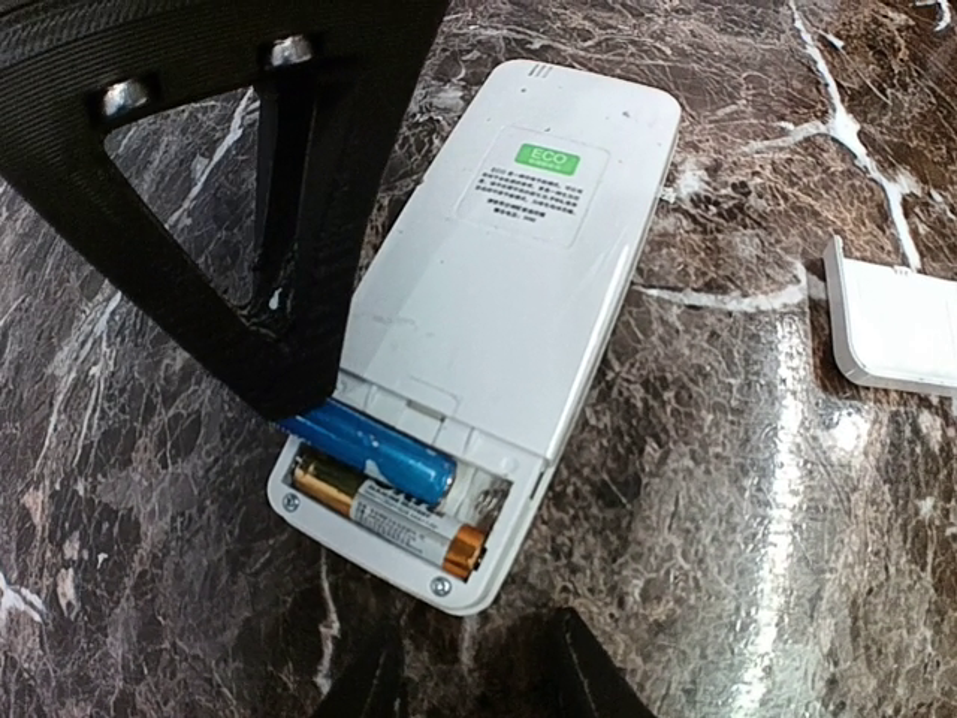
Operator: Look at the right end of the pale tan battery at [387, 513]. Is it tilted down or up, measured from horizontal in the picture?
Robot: down
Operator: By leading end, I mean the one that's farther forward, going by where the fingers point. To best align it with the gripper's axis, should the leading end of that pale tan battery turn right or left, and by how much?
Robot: turn it 64° right
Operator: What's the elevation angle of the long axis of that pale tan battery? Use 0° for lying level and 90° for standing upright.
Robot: 1°
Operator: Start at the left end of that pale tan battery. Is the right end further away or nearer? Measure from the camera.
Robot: nearer
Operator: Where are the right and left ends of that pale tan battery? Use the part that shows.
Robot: [480, 561] and [297, 462]
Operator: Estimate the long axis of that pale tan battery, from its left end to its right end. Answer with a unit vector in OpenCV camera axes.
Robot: [0.89, 0.35, -0.30]
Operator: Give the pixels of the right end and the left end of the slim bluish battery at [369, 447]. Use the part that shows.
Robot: [450, 486] and [289, 407]
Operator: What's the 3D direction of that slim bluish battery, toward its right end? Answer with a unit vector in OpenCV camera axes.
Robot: [0.91, 0.37, -0.19]
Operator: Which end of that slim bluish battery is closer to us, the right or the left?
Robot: the right end
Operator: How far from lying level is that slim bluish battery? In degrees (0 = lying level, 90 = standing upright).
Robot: 5°
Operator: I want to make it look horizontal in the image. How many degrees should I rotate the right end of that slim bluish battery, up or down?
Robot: turn it 26° up
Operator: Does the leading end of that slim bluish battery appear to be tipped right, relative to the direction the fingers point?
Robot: no
